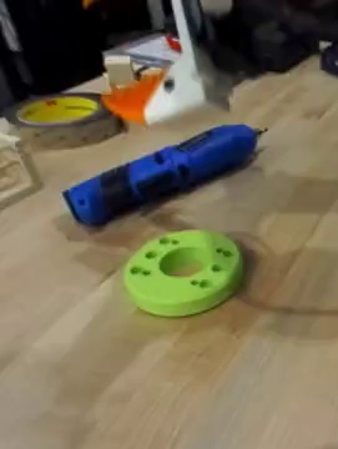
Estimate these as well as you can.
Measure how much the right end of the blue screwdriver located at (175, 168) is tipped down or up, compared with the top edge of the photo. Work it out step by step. Ends: right (267, 132); left (70, 211)
Result: 22° up
